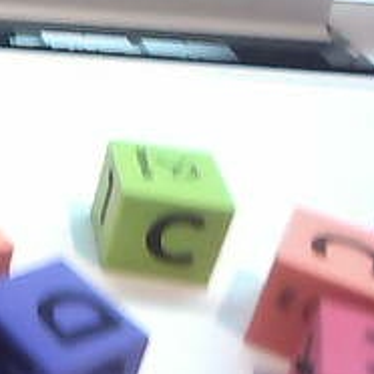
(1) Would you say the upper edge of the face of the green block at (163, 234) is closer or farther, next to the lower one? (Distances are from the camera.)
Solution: closer
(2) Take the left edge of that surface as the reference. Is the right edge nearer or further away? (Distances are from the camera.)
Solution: further away
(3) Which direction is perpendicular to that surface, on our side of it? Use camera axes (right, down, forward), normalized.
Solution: [0.17, 0.58, -0.80]
